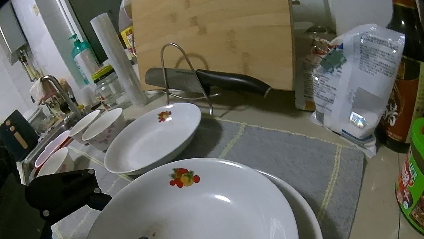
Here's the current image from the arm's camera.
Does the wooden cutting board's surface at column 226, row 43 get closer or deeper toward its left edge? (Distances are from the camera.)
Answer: Deeper
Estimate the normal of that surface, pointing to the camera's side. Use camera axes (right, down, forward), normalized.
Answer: [-0.61, 0.25, -0.75]
